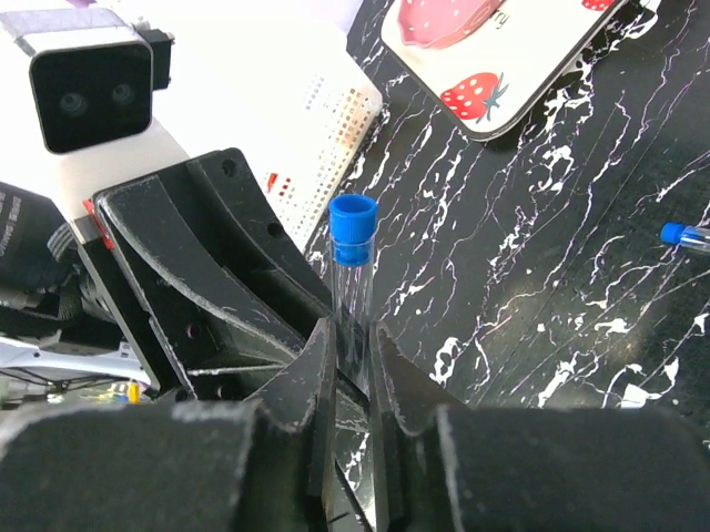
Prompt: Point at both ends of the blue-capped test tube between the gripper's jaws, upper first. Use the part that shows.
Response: x=354, y=194 and x=352, y=394

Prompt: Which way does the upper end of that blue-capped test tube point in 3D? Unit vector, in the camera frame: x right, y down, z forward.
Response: [0.01, -0.87, -0.50]

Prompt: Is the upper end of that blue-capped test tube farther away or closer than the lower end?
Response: Closer

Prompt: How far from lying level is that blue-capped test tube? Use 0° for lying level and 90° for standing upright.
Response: 30 degrees

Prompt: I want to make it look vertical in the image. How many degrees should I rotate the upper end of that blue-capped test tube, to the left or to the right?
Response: 0 degrees

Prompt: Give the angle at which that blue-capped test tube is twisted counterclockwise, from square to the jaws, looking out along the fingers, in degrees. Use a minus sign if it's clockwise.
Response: -1

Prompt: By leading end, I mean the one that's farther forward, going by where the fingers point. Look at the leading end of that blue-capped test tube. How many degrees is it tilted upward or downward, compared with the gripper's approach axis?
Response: Upward by 71 degrees

